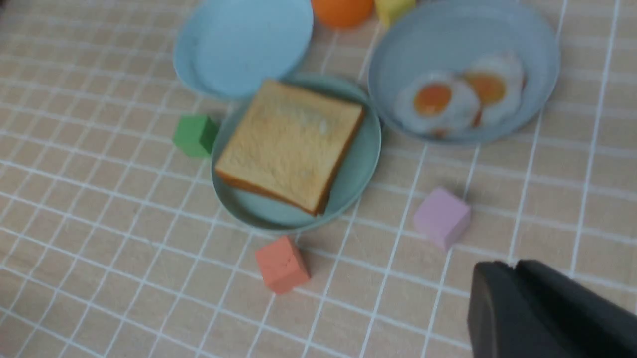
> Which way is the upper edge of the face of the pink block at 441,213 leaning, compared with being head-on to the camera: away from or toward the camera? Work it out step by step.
Normal (right, down, forward): x=-0.30, y=-0.45, z=-0.84
Result: away from the camera
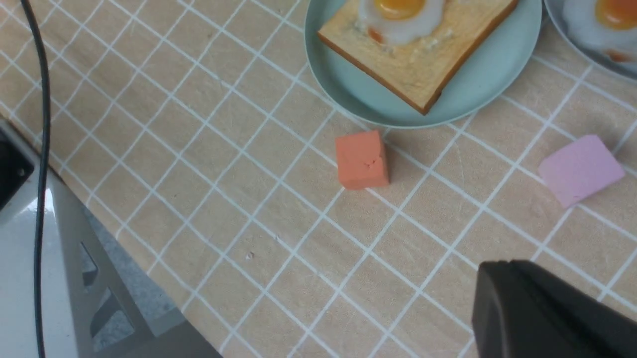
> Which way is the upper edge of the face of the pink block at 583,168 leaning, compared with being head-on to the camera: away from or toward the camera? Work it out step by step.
Normal (right, down, forward): x=-0.29, y=-0.24, z=-0.93
Result: away from the camera
